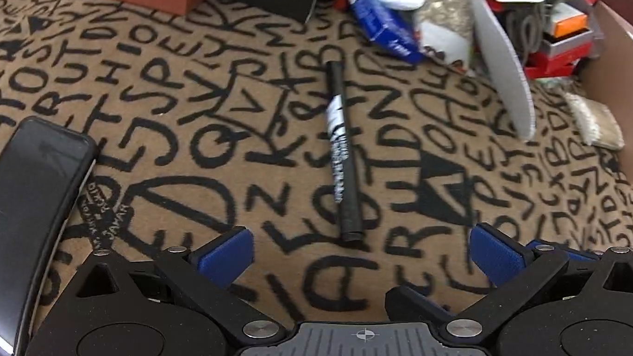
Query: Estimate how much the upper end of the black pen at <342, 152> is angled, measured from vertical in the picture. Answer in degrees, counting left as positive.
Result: 6
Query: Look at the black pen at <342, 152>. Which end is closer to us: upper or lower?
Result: Lower.
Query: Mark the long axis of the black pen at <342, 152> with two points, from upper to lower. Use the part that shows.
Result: <334, 61> and <351, 244>
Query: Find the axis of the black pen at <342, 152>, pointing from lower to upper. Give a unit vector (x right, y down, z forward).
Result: (-0.04, -0.84, 0.53)
